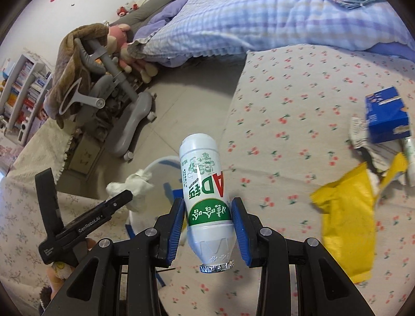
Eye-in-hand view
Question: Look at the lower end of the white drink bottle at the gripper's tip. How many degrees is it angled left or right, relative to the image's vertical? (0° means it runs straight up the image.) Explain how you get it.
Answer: Ends: lower column 216, row 272; upper column 197, row 133
Result: 8 degrees right.

